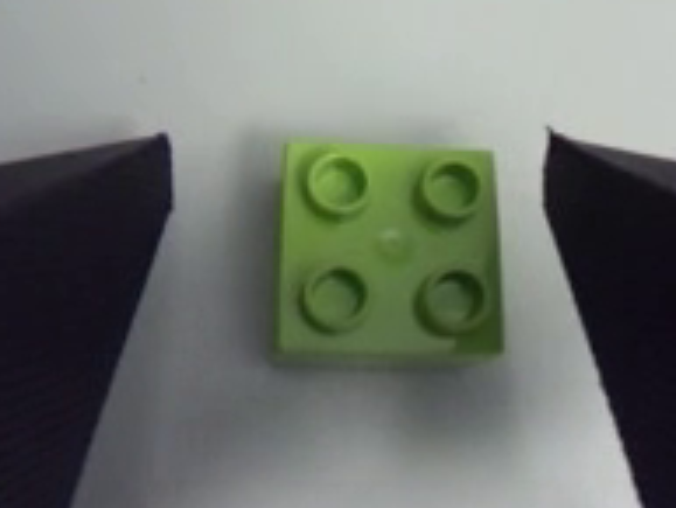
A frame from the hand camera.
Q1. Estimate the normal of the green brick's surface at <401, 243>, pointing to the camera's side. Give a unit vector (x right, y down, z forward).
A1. x=0.11, y=-0.24, z=-0.97

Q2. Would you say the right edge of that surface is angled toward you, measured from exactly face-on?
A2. No

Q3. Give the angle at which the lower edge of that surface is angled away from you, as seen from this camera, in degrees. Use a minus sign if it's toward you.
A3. -15

